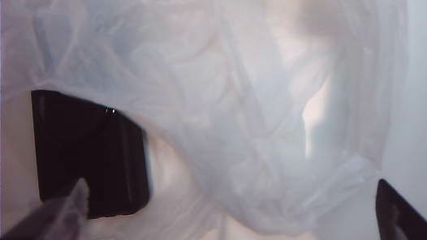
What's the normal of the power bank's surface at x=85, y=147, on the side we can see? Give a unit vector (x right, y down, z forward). [-0.38, 0.06, -0.92]
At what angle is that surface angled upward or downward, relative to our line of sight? down by 7°
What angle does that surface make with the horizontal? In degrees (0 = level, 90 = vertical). 2°
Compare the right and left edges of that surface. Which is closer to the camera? right
